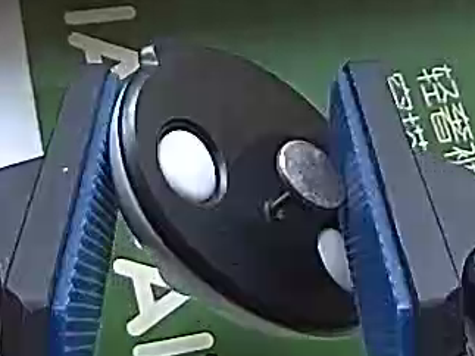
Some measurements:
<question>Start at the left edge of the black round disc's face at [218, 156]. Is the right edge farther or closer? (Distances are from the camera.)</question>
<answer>farther</answer>
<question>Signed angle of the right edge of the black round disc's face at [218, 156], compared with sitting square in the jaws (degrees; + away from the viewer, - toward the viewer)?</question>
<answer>22</answer>
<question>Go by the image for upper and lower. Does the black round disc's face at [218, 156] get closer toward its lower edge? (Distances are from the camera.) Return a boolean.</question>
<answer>true</answer>
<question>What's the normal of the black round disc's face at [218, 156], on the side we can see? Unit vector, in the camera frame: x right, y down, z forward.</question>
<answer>[0.40, -0.52, -0.75]</answer>
